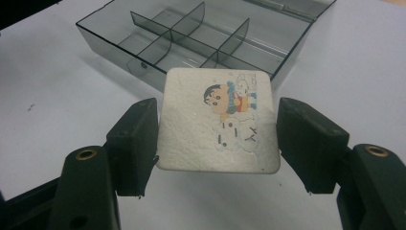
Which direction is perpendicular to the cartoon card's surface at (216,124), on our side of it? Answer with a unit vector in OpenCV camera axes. x=-0.01, y=-0.39, z=-0.92
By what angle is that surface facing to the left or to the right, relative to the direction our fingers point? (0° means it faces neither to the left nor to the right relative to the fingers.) 2 deg left
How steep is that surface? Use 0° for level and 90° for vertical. 9 deg
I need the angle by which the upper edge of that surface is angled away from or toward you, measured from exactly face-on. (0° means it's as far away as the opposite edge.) 21 deg away
